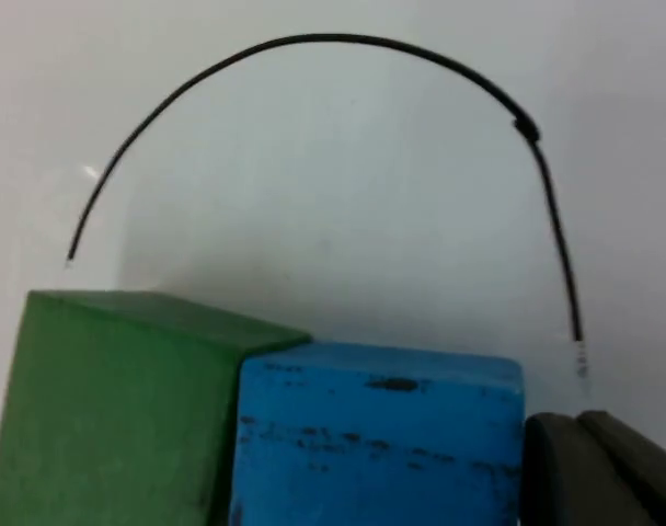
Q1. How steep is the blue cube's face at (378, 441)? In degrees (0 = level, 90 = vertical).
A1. 3°

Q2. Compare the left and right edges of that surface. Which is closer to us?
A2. the right edge

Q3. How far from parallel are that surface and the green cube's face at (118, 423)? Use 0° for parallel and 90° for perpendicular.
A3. 2°

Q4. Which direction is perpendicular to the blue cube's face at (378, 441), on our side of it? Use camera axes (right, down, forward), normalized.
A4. [-0.30, -0.12, -0.95]

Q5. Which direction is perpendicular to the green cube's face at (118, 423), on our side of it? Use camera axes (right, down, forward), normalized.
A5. [-0.27, -0.11, -0.96]

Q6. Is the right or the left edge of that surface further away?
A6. the left edge

